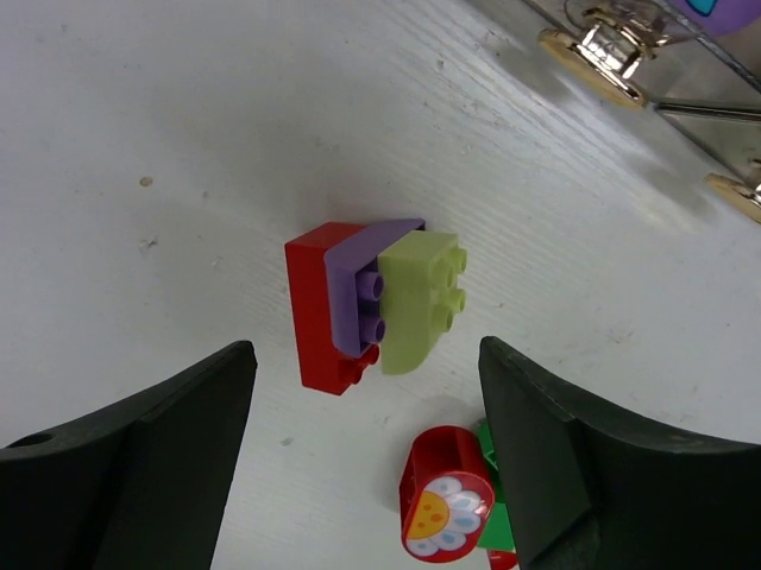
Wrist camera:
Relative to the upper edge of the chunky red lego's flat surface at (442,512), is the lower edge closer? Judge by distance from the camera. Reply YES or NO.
NO
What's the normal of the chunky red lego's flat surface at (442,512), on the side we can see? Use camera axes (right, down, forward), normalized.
x=-0.01, y=0.39, z=-0.92
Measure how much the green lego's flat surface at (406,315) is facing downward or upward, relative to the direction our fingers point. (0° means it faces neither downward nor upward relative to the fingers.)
Up by 26 degrees.
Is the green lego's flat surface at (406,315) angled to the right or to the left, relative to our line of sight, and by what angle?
Left by 18 degrees.
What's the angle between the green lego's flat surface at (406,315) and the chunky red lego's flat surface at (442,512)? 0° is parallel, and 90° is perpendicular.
19 degrees.
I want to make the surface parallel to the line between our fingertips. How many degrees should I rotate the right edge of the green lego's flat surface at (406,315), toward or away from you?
Turn it away from me by 19 degrees.
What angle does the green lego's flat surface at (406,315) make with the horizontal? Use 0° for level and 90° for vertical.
19 degrees.
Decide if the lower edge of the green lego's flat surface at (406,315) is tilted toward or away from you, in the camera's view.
Away.
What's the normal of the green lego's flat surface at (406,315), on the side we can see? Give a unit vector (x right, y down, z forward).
x=-0.33, y=0.38, z=-0.87
